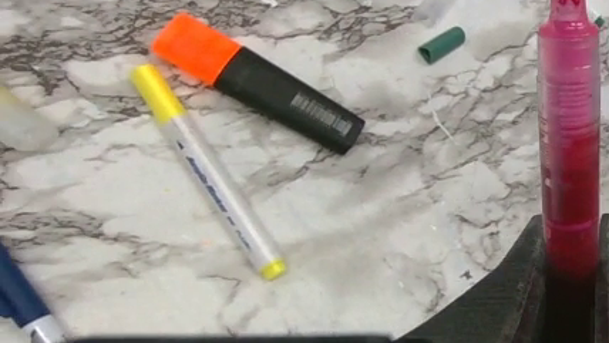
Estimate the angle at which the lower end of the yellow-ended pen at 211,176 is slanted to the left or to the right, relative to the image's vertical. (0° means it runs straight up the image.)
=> 34° to the right
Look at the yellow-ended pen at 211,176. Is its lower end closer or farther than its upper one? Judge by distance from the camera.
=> closer
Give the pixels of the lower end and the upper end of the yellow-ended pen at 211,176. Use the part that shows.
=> 278,275 and 138,67
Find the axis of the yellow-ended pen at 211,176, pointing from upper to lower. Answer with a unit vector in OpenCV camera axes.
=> x=0.51, y=0.84, z=-0.18
